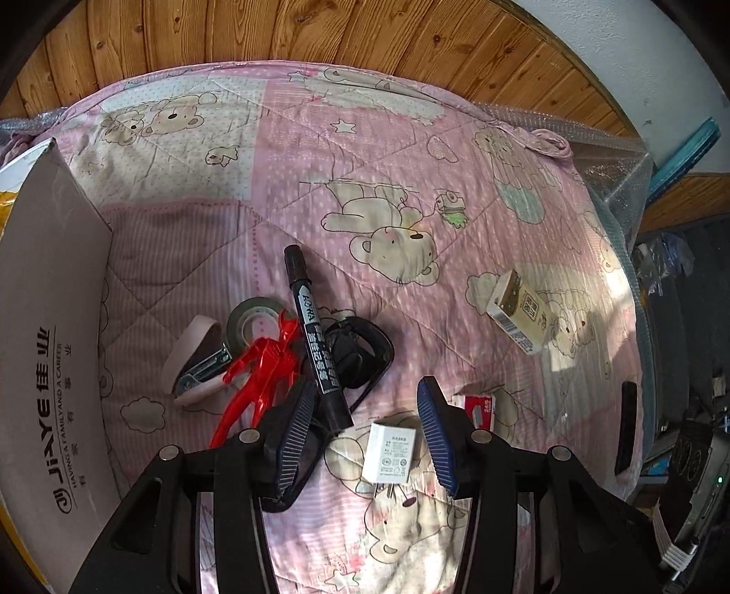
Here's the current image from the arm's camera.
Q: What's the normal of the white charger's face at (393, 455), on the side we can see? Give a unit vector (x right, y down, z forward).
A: [0.31, -0.32, -0.90]
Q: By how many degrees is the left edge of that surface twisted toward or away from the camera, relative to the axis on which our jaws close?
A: toward the camera by 17°
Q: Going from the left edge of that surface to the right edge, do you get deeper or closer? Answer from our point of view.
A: deeper
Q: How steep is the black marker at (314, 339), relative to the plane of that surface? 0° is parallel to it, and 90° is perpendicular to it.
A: 13°
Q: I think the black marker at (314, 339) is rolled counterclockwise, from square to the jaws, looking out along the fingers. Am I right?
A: yes
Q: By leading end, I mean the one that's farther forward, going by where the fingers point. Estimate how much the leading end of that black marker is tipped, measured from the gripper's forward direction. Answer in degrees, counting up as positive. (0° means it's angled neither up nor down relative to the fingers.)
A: 49
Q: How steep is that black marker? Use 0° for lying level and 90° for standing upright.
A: 14°
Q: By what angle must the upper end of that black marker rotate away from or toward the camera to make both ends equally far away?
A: turn it toward the camera by 24°
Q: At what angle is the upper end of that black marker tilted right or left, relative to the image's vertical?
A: left by 16°
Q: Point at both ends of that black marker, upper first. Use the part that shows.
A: (290, 245) and (343, 432)
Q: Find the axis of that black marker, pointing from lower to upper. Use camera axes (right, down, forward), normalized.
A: [-0.32, -0.84, 0.44]
